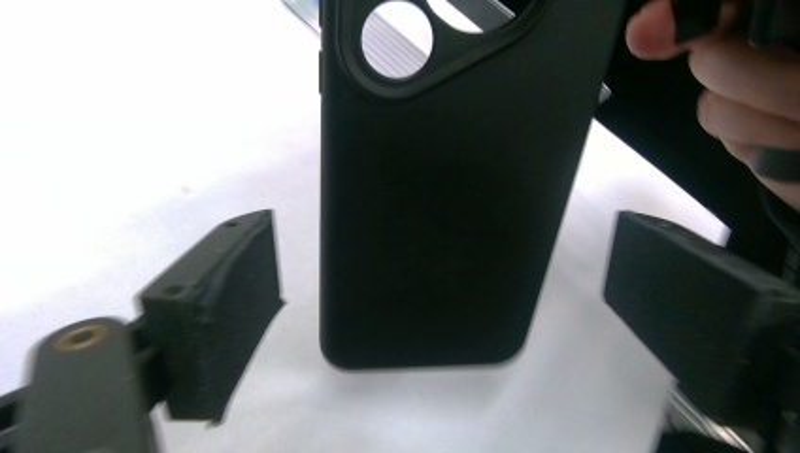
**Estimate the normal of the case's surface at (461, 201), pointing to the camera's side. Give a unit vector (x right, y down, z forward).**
[0.18, 0.47, -0.86]

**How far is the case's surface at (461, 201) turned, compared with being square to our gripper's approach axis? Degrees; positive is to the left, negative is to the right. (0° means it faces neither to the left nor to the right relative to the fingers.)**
-11

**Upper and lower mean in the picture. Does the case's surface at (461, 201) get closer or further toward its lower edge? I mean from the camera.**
Further

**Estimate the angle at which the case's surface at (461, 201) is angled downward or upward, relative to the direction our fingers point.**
11° downward

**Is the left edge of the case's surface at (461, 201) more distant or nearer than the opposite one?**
Nearer

